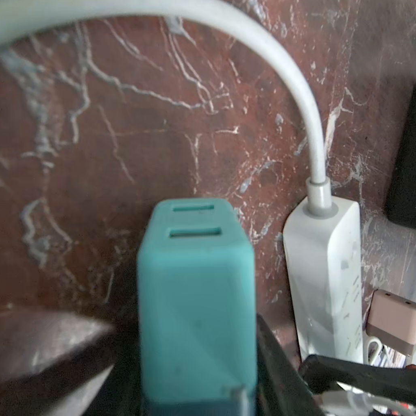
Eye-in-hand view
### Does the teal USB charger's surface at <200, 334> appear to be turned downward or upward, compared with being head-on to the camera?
Down

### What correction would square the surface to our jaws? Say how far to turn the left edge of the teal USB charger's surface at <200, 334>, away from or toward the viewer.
Turn it away from the viewer by 5°

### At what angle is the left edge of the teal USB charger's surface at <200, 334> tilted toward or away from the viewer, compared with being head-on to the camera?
Toward by 7°

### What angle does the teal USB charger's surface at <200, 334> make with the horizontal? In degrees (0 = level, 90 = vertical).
36°

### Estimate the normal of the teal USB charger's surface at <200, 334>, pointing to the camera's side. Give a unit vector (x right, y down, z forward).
[0.12, 0.21, -0.97]

